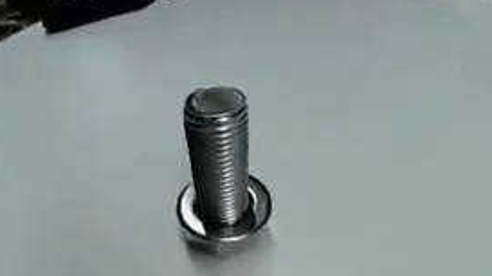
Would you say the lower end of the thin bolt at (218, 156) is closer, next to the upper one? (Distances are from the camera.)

No.

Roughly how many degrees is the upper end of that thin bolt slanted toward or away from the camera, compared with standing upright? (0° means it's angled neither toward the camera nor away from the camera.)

1 degree away.

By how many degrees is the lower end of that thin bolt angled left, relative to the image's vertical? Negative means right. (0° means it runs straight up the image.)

-6

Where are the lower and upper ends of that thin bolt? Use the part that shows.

(225, 226) and (211, 88)

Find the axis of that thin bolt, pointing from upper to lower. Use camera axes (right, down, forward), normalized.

x=0.02, y=0.78, z=0.63

